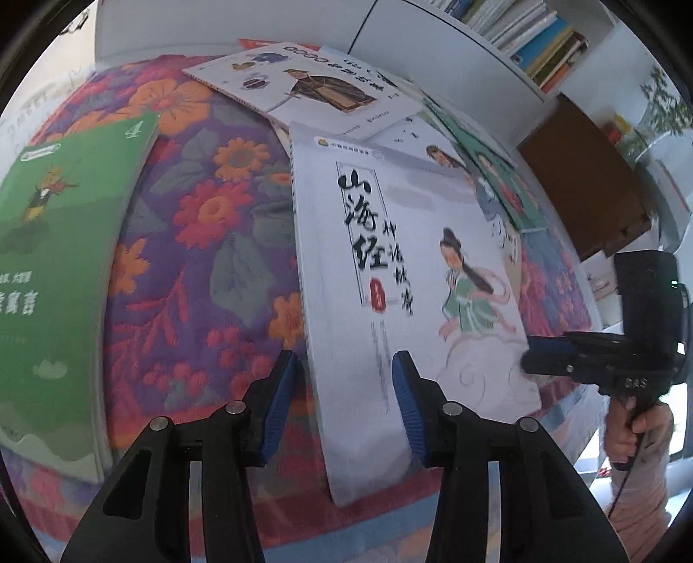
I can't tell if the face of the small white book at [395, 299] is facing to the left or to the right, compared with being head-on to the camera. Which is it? Right.
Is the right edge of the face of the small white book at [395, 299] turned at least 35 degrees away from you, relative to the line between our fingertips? No.
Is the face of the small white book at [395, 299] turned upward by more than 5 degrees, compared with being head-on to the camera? Yes.
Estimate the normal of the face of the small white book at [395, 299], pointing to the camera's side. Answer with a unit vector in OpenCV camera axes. x=0.37, y=-0.35, z=-0.86
